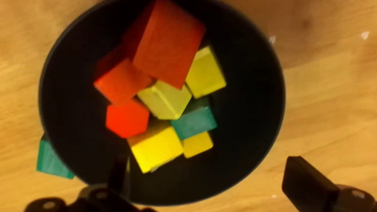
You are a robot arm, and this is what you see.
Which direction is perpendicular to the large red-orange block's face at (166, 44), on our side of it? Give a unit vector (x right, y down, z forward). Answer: x=0.44, y=0.26, z=-0.86
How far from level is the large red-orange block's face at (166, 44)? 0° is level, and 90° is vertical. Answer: 25°.
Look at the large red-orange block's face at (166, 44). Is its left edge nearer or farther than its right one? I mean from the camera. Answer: Nearer.
